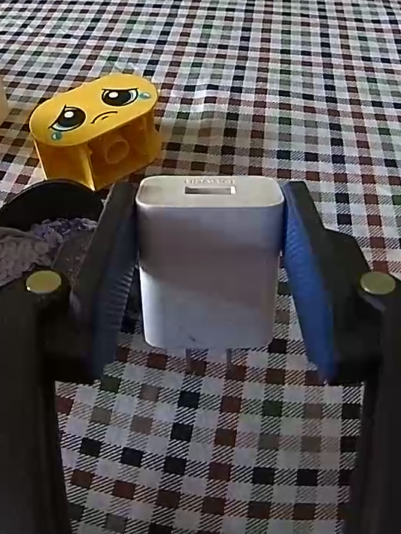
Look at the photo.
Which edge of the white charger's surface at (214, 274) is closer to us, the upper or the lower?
upper
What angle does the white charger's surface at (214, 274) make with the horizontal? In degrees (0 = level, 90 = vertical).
63 degrees
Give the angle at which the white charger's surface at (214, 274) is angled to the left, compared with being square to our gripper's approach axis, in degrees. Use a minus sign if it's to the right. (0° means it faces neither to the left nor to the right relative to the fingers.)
0
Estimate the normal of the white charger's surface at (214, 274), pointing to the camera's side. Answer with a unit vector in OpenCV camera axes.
x=-0.01, y=0.53, z=-0.85
